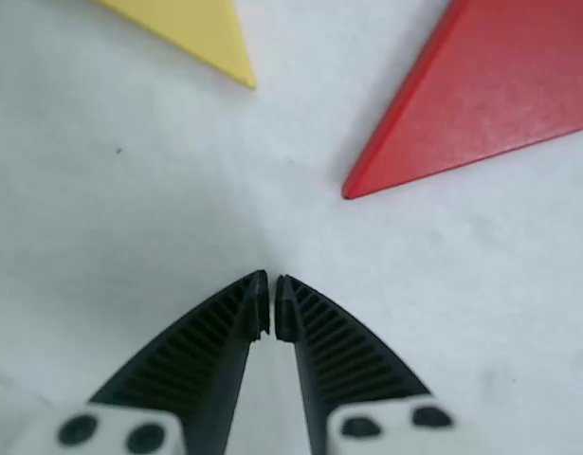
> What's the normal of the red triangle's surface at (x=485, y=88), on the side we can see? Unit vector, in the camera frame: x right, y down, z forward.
(-0.01, 0.33, -0.94)
